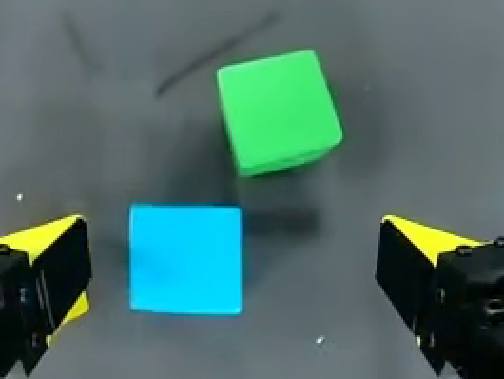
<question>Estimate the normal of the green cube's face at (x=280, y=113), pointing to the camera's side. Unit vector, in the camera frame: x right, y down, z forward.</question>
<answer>x=0.05, y=-0.06, z=-1.00</answer>
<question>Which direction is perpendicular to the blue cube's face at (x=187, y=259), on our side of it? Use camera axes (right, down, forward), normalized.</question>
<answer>x=0.03, y=-0.07, z=-1.00</answer>
